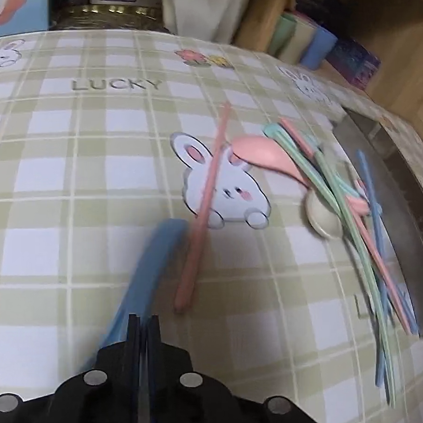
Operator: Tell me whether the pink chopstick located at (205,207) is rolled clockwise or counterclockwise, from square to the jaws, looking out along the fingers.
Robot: clockwise
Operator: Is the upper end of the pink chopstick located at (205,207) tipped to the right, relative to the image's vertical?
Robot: yes
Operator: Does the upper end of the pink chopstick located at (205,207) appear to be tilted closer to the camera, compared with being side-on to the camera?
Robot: no
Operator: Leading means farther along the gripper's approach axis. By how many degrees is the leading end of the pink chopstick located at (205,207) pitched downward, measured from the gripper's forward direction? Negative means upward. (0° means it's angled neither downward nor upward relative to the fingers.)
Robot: -45
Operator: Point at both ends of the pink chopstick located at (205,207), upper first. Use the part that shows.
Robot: (226,101) and (179,312)
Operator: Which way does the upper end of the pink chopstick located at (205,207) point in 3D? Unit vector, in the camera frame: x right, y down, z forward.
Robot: [0.17, -0.76, 0.63]
